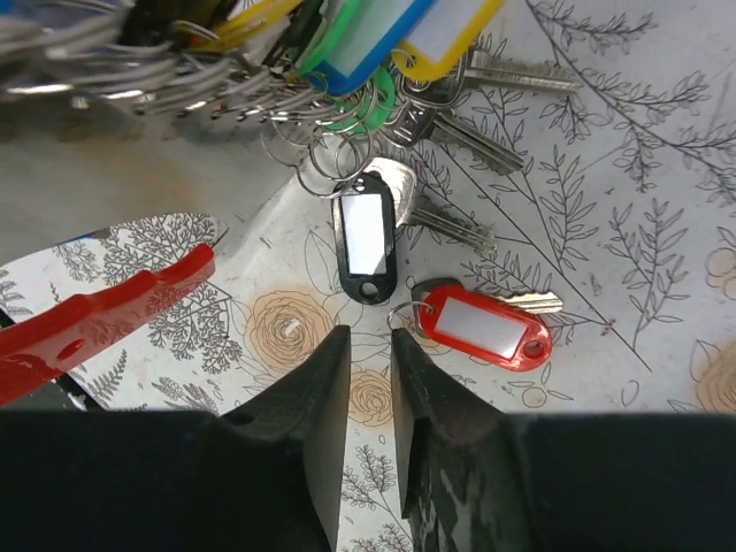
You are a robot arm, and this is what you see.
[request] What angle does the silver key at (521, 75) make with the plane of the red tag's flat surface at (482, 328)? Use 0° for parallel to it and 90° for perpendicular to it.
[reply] 1 deg
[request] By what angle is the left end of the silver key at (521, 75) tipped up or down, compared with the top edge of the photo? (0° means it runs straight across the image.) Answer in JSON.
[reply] {"direction": "up", "degrees": 8}
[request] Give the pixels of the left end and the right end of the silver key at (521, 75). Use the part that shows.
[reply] (465, 67) and (579, 84)
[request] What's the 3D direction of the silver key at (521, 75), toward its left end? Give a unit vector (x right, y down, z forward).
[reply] [-0.98, -0.19, 0.11]
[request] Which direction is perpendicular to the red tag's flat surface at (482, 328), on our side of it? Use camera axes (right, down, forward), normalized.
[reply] [-0.17, 0.23, -0.96]
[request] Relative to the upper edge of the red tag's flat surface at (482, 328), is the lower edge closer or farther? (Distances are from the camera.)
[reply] farther
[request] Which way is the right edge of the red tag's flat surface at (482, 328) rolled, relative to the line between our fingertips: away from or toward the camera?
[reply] toward
